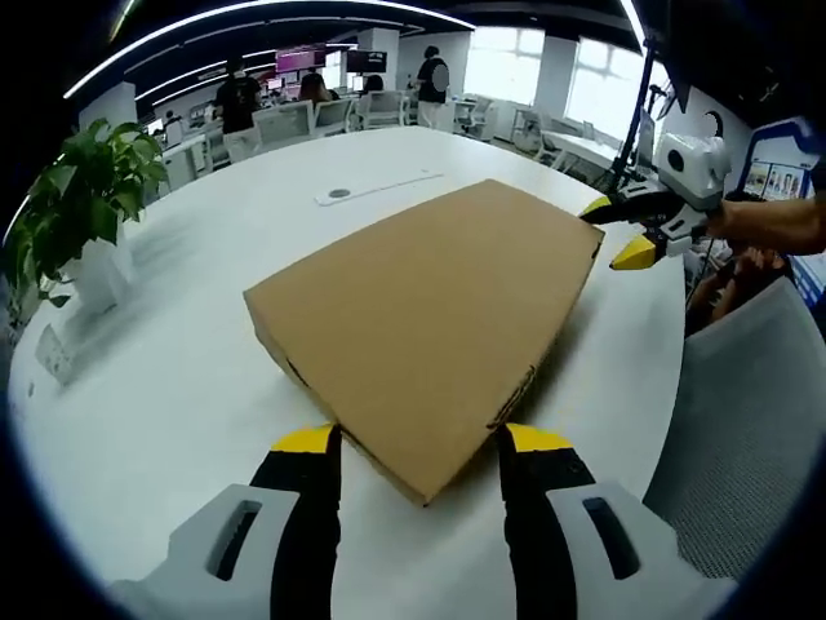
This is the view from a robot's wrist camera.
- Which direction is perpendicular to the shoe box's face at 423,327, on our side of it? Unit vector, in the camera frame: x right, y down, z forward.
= x=0.06, y=-0.66, z=-0.75
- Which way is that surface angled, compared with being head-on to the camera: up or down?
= up
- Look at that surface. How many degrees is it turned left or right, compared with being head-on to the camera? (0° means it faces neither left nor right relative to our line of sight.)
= 6° right
